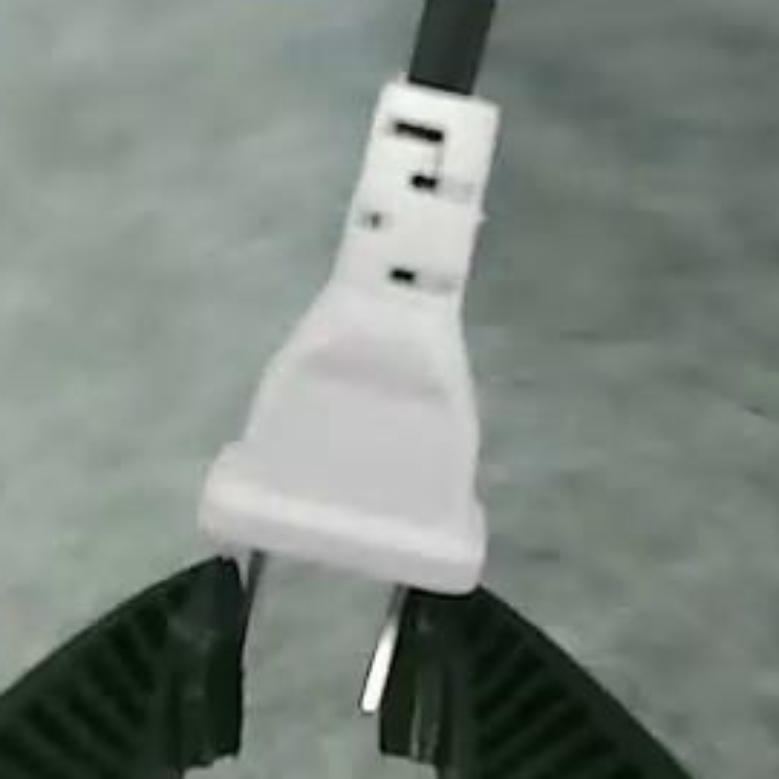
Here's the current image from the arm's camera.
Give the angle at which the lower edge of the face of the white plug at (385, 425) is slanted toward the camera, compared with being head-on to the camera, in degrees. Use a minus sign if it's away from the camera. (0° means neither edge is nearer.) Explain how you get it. Normal (right, down, forward): (-0.13, 0.20, -0.97)
Result: -13
